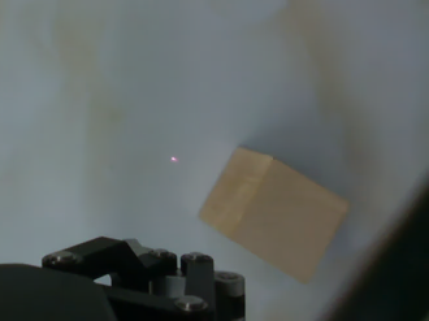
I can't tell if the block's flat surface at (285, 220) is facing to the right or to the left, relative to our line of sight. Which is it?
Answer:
to the right
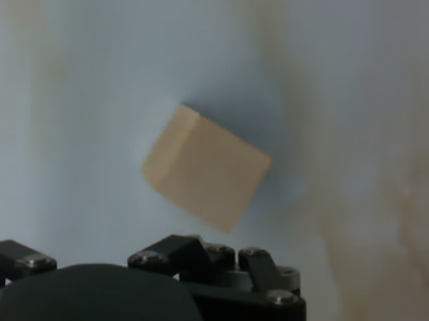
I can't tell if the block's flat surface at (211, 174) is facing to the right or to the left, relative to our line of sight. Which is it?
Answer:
to the right
